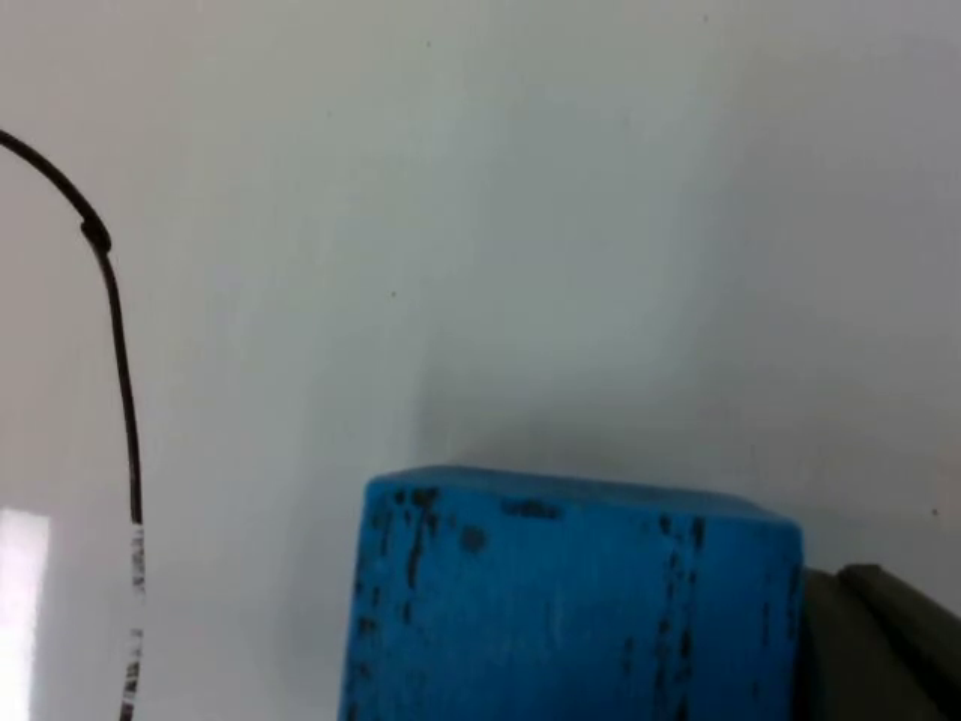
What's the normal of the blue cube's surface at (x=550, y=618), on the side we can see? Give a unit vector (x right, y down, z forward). (-0.16, -0.22, -0.96)
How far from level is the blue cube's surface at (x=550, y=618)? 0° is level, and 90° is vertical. 7°
